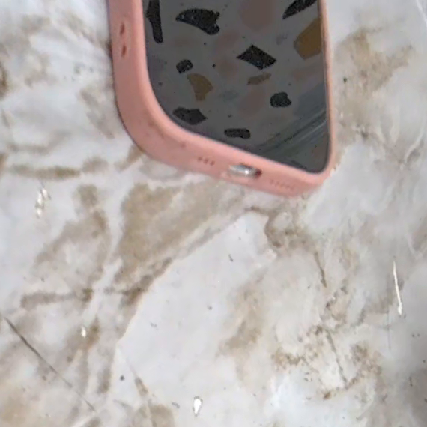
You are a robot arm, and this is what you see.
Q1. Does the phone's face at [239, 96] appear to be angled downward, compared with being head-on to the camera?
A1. no

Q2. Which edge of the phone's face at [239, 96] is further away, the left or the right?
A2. right

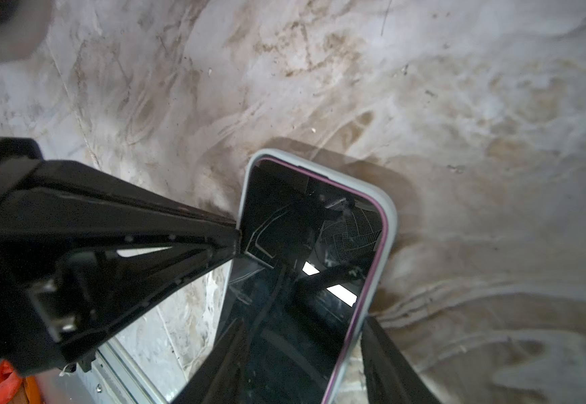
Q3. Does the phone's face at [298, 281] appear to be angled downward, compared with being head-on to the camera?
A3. yes

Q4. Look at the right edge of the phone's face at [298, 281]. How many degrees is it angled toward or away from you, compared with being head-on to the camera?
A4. toward by 33 degrees

